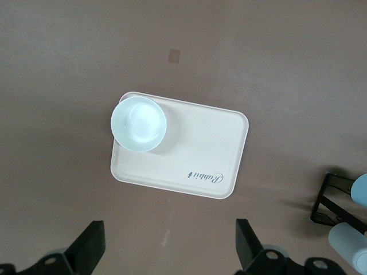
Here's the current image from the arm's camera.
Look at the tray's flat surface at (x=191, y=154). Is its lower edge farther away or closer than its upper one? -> Farther away
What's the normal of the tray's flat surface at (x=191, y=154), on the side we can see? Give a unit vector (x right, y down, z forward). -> (-0.02, 0.17, -0.98)
